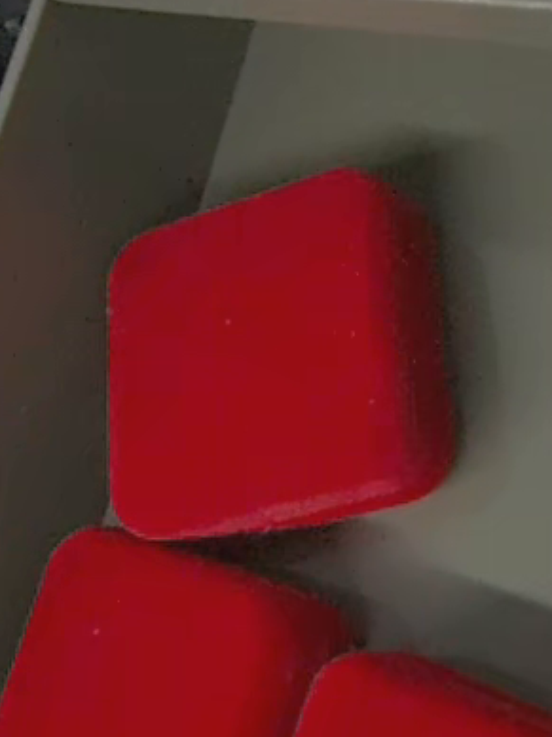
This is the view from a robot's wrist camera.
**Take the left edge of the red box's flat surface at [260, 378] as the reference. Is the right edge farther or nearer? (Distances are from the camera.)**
Nearer

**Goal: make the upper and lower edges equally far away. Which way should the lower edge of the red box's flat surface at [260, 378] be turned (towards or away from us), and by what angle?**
Turn it 9 degrees away from us

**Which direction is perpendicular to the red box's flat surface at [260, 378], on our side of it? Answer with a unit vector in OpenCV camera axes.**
[-0.41, -0.15, -0.90]

